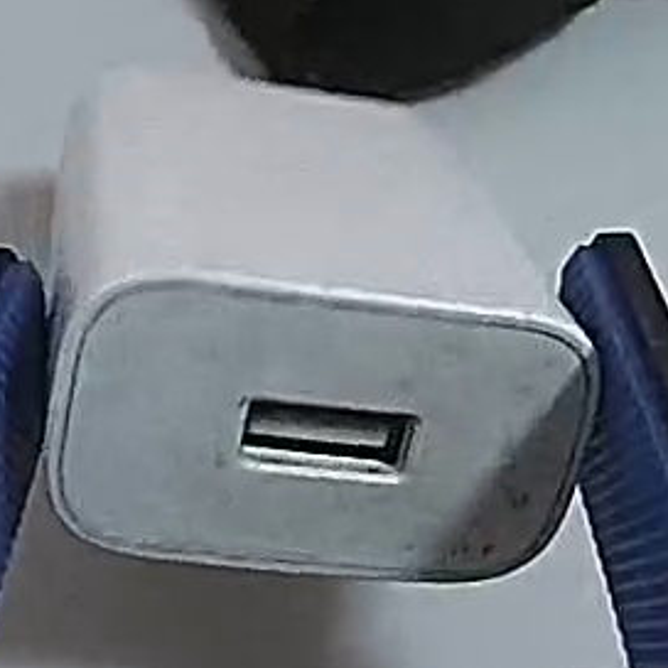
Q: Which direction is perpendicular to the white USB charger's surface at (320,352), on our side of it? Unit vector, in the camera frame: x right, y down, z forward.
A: (0.10, 0.50, -0.86)
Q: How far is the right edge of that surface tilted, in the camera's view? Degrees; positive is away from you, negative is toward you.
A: 6
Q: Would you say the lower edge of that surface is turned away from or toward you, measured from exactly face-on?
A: away
